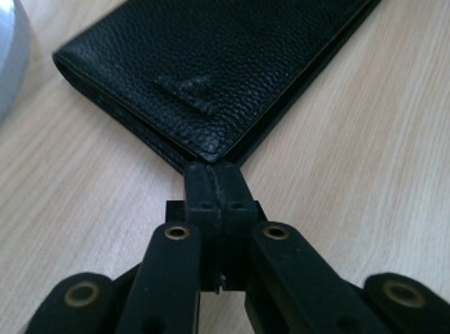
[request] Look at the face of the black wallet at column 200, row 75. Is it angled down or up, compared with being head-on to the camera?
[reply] up
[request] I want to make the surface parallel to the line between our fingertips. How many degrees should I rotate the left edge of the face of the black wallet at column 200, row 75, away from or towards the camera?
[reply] turn it 3° away from the camera
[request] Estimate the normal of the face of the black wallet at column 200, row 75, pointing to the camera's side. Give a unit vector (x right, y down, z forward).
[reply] [0.19, -0.38, -0.91]
